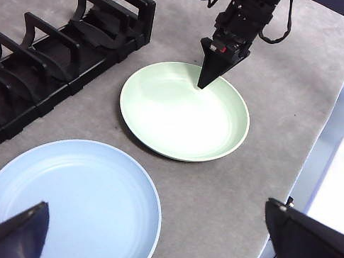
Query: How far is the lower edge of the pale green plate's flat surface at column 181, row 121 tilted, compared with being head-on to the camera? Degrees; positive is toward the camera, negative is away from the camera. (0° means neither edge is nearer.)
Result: 41
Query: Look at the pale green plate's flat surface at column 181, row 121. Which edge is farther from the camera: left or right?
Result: The right edge.
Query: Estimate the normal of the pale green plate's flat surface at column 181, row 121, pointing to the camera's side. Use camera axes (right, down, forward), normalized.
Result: x=0.21, y=-0.62, z=-0.76
